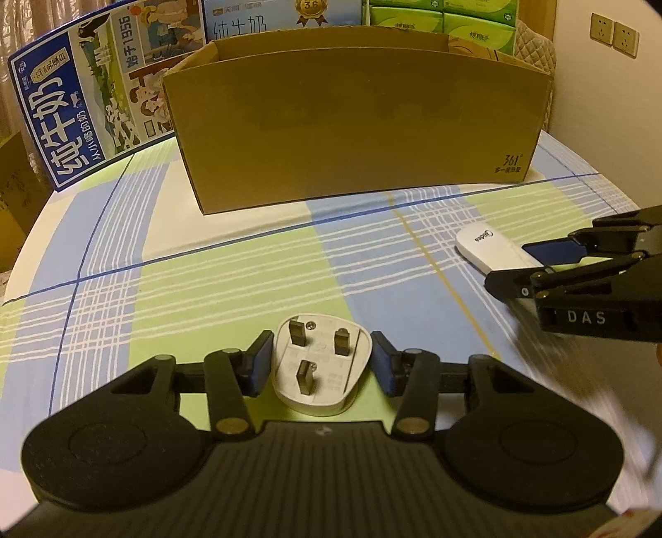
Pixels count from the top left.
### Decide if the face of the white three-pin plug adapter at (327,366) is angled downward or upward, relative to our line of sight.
Upward.

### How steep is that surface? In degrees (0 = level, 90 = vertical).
2°.

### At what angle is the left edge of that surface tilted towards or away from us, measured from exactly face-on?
2° away from us.

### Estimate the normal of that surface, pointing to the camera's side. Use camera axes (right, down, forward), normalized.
(-0.03, -0.62, -0.78)

